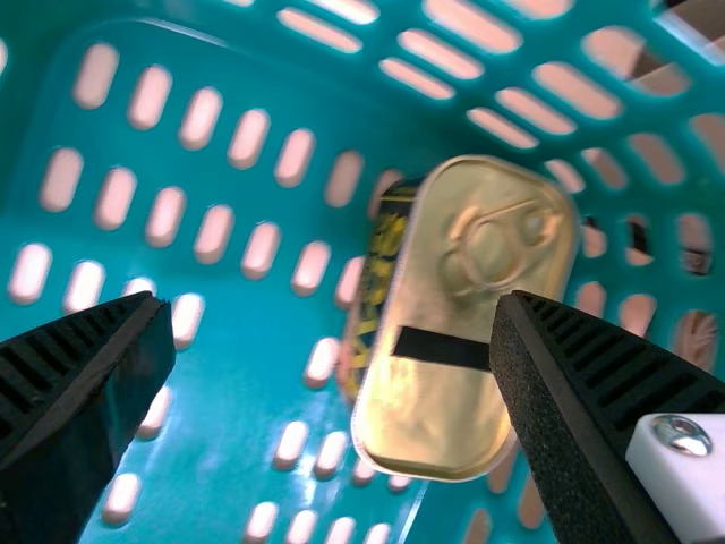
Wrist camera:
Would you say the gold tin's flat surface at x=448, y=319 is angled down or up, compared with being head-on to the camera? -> down
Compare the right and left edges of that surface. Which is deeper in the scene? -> the right edge
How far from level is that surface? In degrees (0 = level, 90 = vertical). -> 3 degrees
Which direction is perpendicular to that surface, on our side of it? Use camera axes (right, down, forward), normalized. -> [0.19, 0.15, -0.97]
